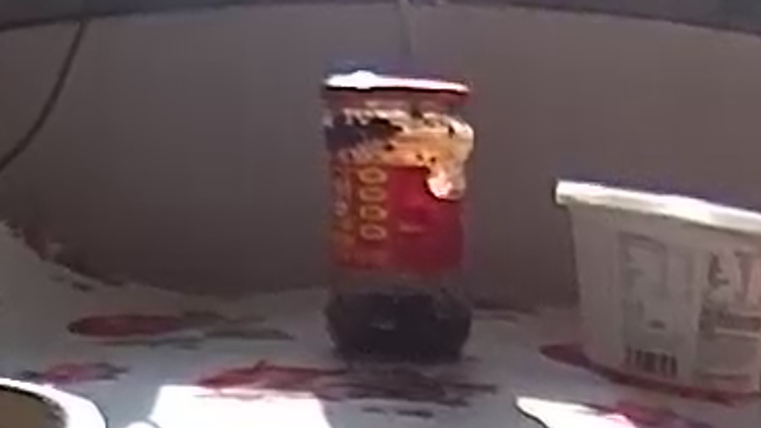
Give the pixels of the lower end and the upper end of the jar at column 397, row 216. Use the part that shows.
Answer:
column 395, row 361 and column 397, row 74
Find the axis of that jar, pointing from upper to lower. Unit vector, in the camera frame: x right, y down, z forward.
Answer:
(-0.03, 0.99, 0.10)
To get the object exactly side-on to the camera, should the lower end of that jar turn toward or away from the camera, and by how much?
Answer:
Turn it toward the camera by 6°
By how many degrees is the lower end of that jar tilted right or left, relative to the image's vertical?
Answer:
0°
